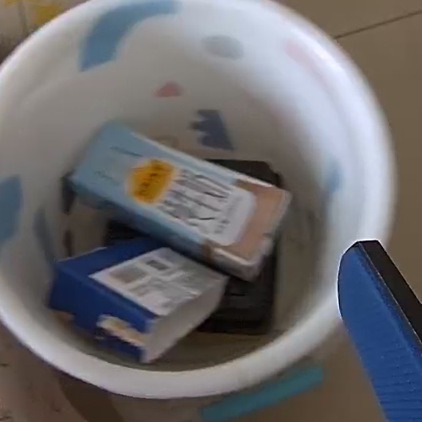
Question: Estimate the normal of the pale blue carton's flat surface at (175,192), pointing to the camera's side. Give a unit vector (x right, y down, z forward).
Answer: [-0.04, -0.32, -0.94]

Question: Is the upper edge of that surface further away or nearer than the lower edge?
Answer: Further away.

